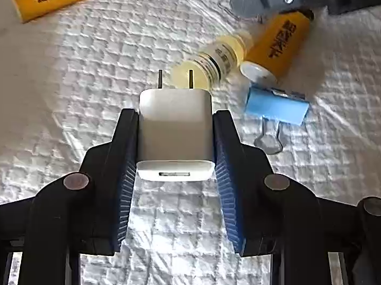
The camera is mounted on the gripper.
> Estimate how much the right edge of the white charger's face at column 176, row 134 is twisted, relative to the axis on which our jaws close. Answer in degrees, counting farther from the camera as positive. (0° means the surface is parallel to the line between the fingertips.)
3
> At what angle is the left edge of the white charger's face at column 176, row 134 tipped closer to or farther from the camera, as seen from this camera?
closer to the camera by 5°
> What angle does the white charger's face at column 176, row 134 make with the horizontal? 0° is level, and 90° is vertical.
13°
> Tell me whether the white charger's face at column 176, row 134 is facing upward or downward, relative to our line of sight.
upward
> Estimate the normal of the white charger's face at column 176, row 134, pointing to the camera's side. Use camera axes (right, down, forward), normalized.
x=0.12, y=-0.25, z=-0.96
